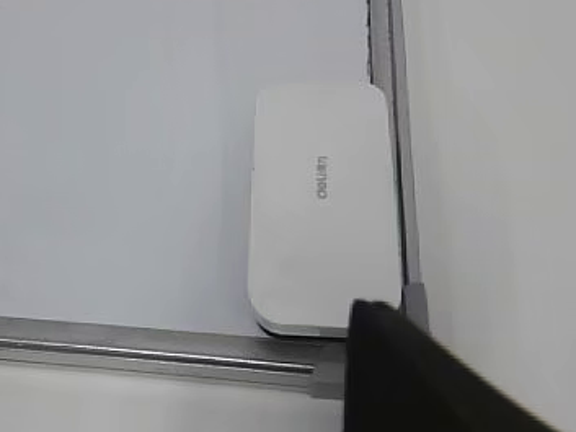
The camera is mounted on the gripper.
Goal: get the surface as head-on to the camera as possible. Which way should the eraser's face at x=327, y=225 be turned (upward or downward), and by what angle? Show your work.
Normal (right, down, forward): [0.03, -0.54, -0.84]
Result: turn it 32° downward
